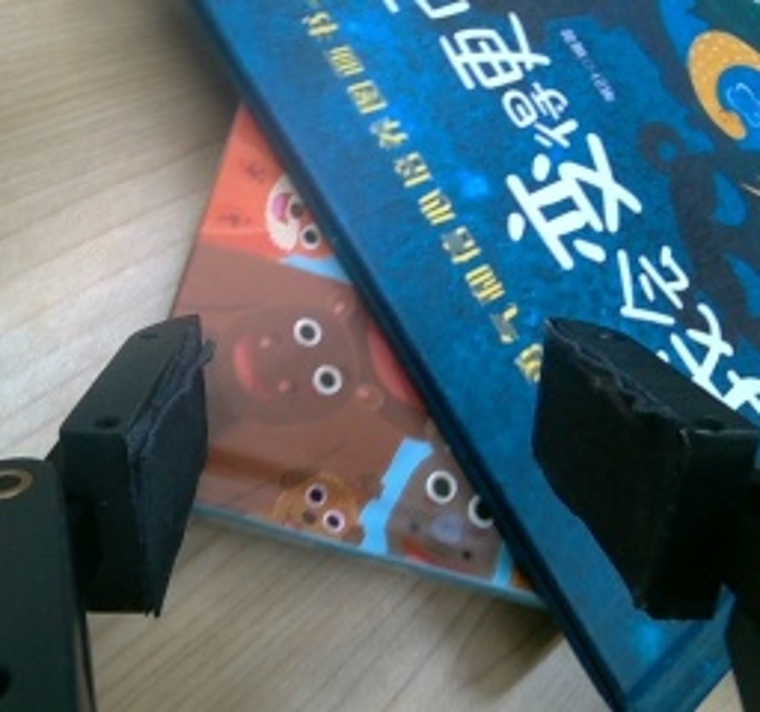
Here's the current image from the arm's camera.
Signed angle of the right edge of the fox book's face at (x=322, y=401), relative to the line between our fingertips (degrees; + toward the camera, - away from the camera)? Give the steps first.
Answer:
Normal (right, down, forward): (0.42, -0.31, -0.85)
Line between the fingertips: (0.99, 0.00, 0.11)
Result: -19
